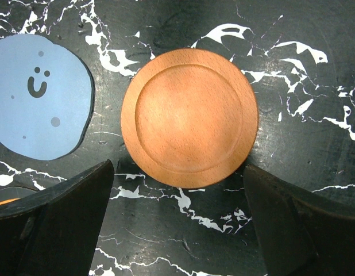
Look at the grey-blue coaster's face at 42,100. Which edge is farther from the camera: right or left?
The left edge

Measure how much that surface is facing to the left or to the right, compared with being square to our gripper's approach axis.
To the left by 5°

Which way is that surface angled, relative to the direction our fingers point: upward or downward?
Upward

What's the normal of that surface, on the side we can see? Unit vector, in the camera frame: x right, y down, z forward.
[-0.08, 0.09, -0.99]

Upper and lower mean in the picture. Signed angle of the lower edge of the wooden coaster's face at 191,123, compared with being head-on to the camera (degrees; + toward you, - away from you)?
-1

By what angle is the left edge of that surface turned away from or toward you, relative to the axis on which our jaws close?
Away from me by 4°

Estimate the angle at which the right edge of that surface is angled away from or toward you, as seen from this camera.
Toward me by 2°

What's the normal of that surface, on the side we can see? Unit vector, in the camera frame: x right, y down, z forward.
[-0.09, 0.09, -0.99]

